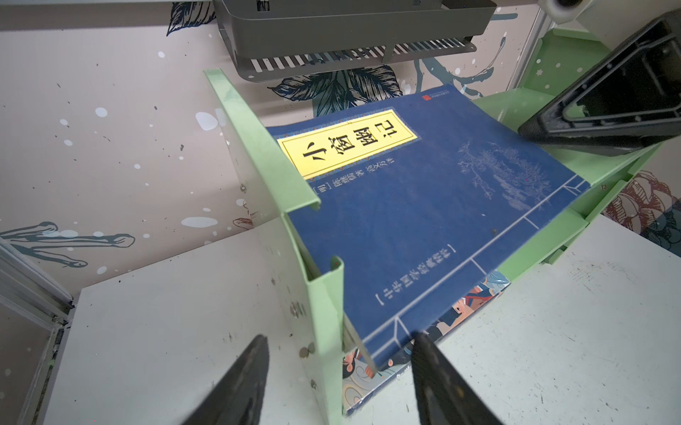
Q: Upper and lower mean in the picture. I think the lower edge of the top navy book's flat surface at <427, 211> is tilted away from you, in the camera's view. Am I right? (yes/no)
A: no
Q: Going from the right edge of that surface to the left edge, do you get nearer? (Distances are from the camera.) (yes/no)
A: yes
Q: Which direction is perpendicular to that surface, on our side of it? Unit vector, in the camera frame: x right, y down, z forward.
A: (0.11, -0.60, -0.79)
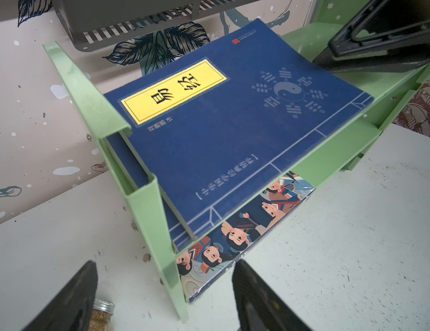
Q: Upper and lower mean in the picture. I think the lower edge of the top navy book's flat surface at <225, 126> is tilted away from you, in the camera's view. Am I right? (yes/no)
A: no
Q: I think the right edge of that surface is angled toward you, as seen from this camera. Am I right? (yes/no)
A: no
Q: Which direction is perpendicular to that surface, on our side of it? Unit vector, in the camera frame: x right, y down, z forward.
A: (0.17, -0.51, -0.84)
